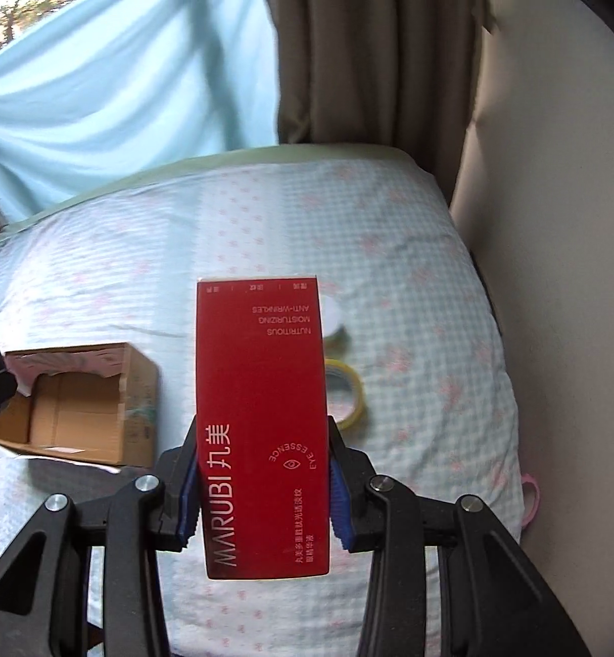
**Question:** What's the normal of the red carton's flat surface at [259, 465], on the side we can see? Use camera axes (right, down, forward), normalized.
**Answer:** (0.16, -0.25, -0.96)

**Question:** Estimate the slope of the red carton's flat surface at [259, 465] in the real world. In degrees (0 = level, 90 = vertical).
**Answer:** 15°

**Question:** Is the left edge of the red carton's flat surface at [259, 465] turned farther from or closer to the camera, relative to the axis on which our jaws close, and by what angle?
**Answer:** 1° closer

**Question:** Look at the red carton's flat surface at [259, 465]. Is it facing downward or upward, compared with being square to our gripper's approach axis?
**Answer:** up

